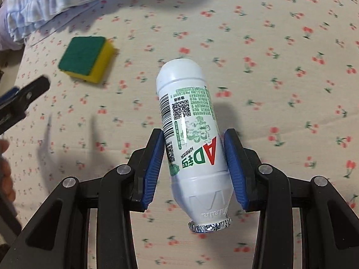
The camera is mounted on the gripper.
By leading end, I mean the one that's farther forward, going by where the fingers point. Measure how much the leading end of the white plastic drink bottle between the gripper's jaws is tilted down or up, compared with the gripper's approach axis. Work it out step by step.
Ends: upper 178,58; lower 210,231
Axis, lower to upper (right, down, forward): [-0.14, -0.95, 0.28]
Fingers: [0.08, -0.49, 0.87]
Result: Up by 45 degrees
